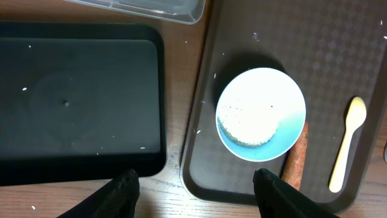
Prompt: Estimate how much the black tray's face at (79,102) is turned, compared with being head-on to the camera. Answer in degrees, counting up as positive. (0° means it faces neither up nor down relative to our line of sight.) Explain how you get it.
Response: Normal (right, down, forward): (0.12, 0.12, -0.99)
Result: -6

